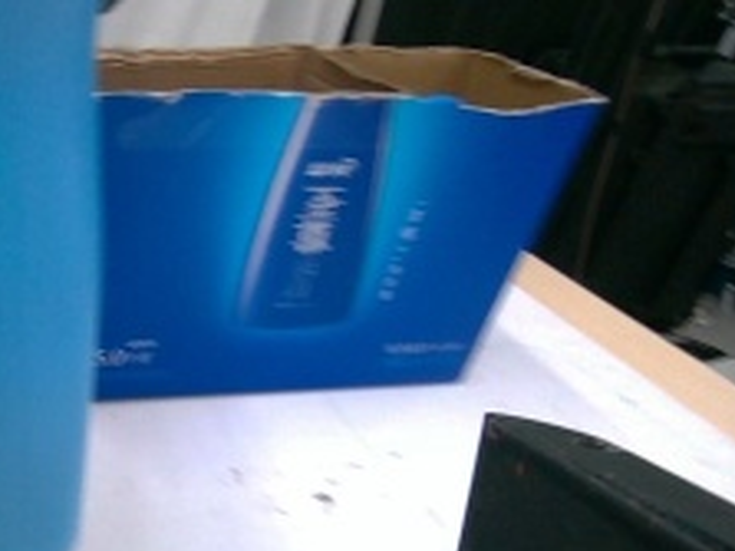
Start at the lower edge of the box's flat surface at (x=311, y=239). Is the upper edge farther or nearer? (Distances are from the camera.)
nearer
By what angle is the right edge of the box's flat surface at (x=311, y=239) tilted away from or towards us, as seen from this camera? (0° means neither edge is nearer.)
away by 26 deg
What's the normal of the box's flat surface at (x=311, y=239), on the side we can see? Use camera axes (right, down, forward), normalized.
x=0.44, y=0.48, z=-0.76
